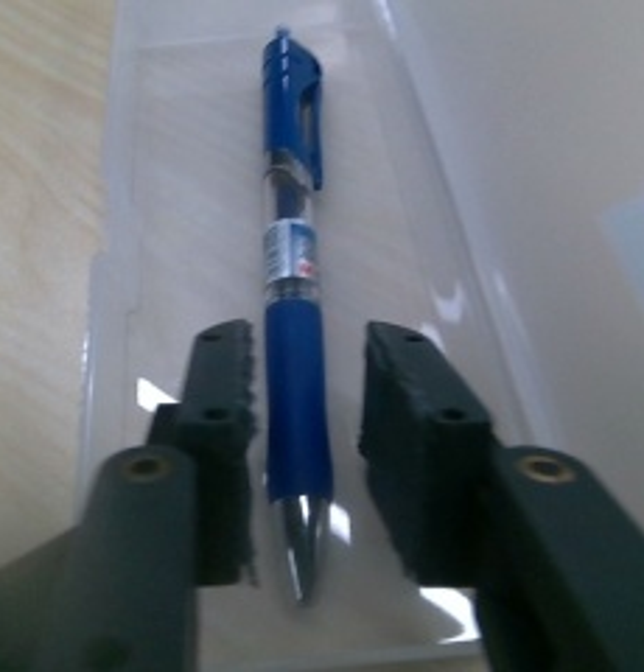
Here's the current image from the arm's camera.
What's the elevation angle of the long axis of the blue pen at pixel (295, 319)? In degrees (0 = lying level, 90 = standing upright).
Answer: 1 degree
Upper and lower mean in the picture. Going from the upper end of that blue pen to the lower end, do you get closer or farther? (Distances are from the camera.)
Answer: closer
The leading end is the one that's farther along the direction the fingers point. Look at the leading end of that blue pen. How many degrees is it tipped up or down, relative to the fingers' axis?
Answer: up by 42 degrees
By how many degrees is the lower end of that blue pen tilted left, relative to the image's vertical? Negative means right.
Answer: -1
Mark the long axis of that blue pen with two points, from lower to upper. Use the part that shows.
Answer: (300, 603) and (290, 28)
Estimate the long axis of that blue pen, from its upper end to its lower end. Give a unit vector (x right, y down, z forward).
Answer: (0.04, 0.86, -0.50)
